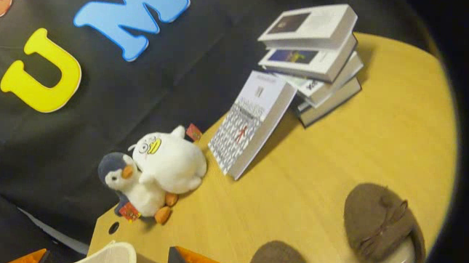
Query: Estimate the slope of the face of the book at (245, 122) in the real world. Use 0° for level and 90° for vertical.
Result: 16 degrees.
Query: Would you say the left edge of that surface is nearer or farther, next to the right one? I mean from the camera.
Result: Farther.
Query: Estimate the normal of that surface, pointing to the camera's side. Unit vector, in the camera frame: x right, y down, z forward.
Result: (-0.79, -0.44, -0.43)
